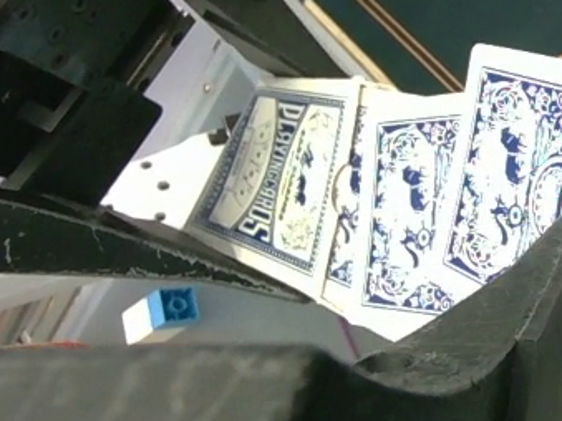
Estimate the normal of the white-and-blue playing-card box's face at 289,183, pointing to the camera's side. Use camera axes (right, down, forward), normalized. x=-0.88, y=-0.14, z=-0.46
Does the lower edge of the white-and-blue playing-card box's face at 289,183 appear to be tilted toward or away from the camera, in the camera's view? Toward.
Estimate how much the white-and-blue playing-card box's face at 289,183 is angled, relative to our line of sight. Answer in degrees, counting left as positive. 62
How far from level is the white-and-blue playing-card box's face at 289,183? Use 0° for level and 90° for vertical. 10°.
